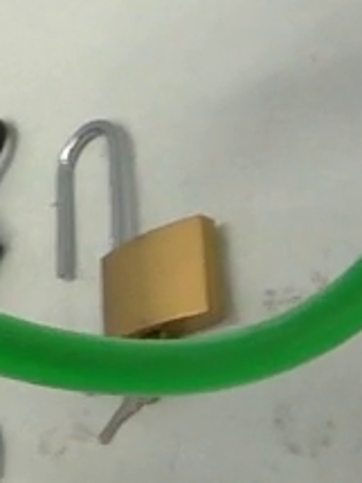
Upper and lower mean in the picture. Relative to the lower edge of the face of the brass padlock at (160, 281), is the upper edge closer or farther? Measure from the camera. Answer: farther
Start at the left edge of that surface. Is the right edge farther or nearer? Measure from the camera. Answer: nearer
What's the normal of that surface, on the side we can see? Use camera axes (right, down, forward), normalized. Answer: [-0.66, -0.29, -0.69]
